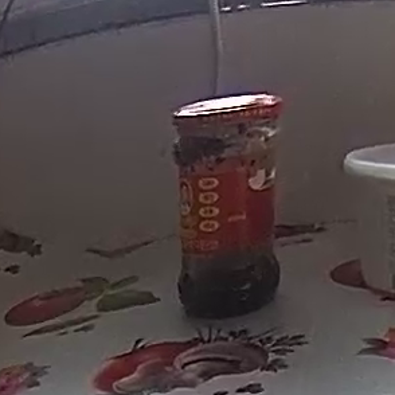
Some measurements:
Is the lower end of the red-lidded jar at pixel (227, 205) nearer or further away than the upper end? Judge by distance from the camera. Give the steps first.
Ends: lower (230, 316); upper (229, 96)
Axis, upper to lower (right, down, forward): (0.09, 0.97, 0.22)
Result: further away

